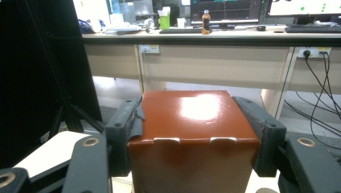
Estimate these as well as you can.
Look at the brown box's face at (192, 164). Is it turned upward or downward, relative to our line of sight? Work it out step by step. Normal (right, down, forward): [0.02, 0.43, -0.90]
Result: Down
